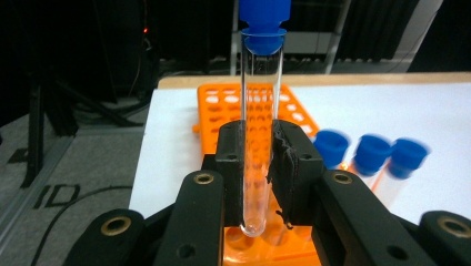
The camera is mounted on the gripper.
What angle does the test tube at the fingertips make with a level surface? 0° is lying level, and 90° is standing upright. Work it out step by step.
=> Ends: upper 262,30; lower 253,236
Axis, lower to upper (right, down, forward): x=0.00, y=-0.92, z=-0.40
Up: x=0.06, y=-0.80, z=-0.60
Result: 76 degrees.
